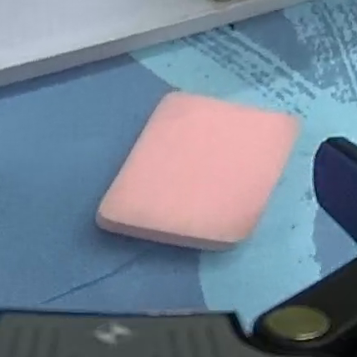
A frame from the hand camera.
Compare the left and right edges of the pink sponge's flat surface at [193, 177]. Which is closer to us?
left
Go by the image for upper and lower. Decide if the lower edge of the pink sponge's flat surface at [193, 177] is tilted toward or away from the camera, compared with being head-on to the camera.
toward
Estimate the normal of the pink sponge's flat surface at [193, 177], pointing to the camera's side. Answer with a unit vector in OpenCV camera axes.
x=0.17, y=-0.21, z=-0.96
